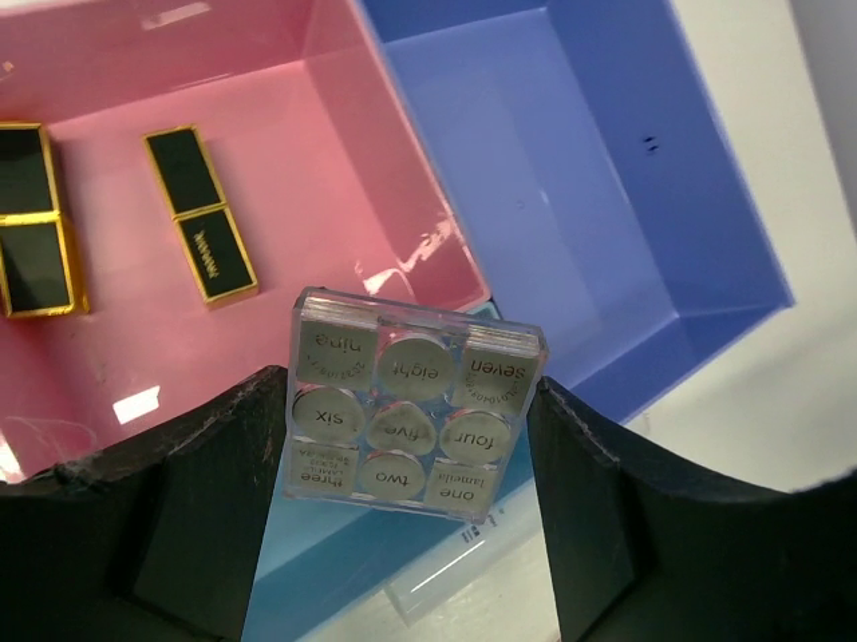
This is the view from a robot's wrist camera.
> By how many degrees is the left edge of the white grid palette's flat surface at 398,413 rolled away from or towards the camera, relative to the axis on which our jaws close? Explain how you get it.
Normal (right, down, forward): x=0.02, y=0.41, z=-0.91
Line between the fingertips: x=1.00, y=0.01, z=-0.01
Result: 1° towards
